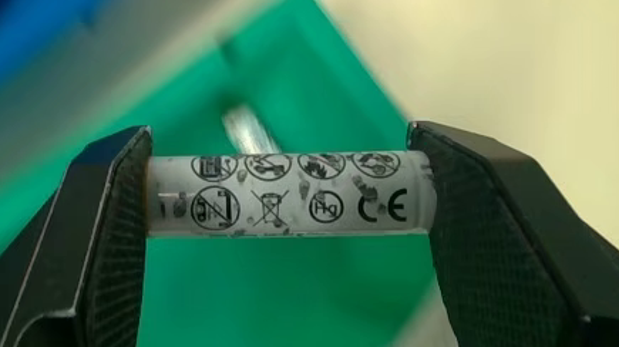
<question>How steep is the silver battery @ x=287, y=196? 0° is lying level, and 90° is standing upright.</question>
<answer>21 deg</answer>
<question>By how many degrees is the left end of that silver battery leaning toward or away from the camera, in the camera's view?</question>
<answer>toward the camera by 7 deg</answer>
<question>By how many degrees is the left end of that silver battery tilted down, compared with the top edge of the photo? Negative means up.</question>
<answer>1</answer>
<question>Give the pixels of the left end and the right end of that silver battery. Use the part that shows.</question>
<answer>x=148, y=198 and x=436, y=194</answer>
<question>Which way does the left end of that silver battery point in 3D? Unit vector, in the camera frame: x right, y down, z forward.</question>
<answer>x=-0.99, y=0.03, z=-0.15</answer>
